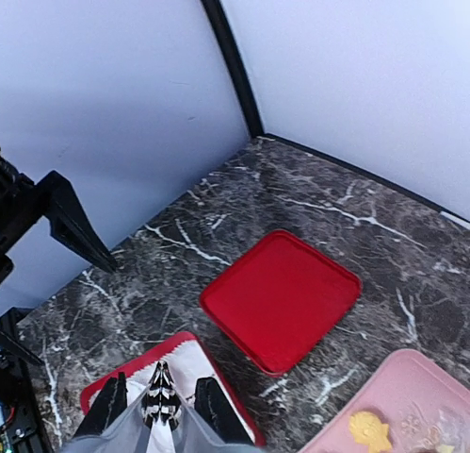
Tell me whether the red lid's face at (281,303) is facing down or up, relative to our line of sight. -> Up.
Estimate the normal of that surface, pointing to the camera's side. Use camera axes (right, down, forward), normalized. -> x=-0.25, y=-0.67, z=-0.70
